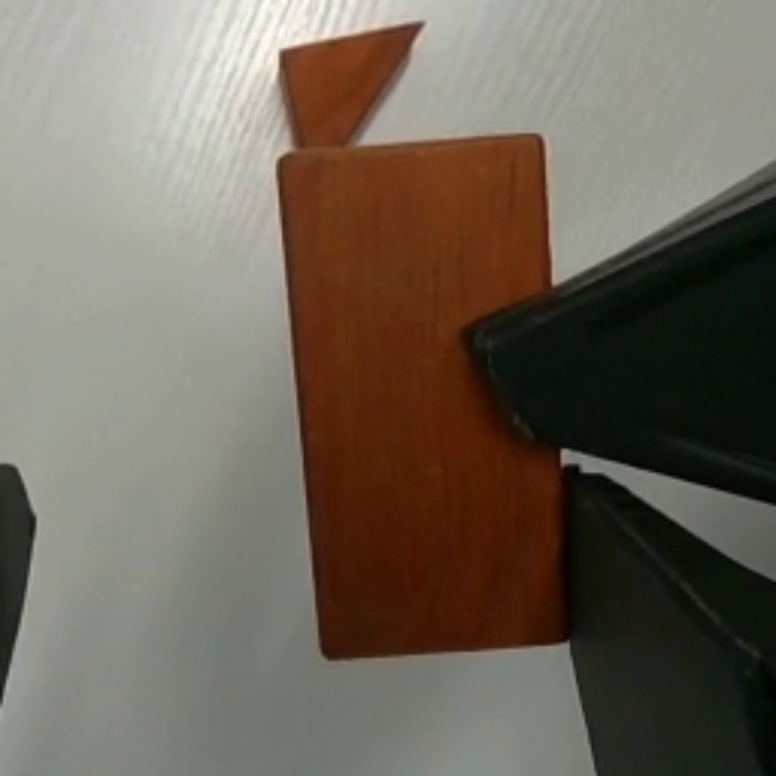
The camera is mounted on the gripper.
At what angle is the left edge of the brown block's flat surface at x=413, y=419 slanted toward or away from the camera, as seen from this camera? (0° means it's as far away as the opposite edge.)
3 degrees toward
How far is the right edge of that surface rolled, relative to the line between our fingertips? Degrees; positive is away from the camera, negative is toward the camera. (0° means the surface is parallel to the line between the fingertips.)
-1
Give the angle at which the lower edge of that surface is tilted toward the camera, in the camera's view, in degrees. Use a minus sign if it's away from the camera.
-13
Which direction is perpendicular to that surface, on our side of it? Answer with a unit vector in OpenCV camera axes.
x=0.03, y=0.20, z=-0.98
